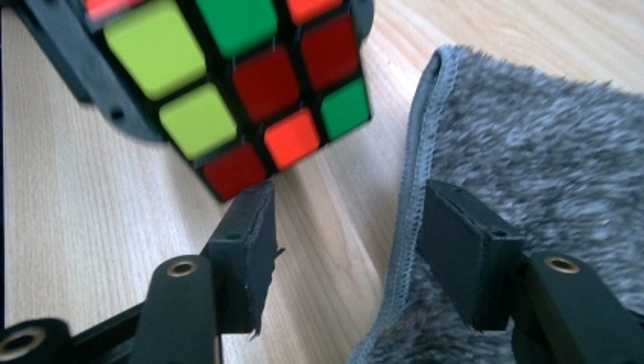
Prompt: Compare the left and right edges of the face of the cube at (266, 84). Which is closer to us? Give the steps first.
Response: Normal (right, down, forward): [0.37, 0.56, -0.74]
Result: Left

